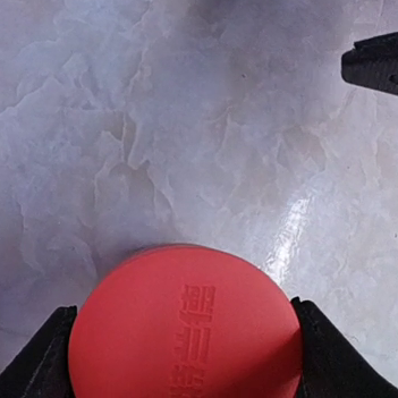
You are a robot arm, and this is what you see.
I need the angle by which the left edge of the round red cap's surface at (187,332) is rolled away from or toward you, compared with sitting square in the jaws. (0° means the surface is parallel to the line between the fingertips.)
6 degrees toward
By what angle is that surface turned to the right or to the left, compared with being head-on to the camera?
6 degrees right
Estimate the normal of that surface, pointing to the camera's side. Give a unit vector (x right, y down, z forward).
[0.13, -0.16, -0.98]
